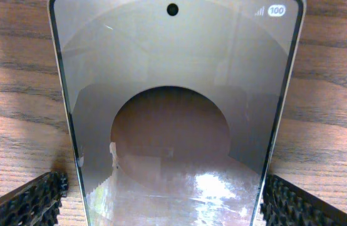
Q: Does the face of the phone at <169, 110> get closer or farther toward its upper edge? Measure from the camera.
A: Closer.
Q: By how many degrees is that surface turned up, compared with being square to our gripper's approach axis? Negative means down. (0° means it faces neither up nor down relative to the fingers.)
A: 3
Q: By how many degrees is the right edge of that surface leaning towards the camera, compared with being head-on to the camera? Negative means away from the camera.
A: 1
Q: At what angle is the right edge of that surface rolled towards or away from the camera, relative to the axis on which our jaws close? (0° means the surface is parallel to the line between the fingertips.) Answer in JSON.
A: {"direction": "towards", "degrees": 2}
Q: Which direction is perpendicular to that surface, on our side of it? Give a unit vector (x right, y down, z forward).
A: [0.00, 0.38, -0.92]
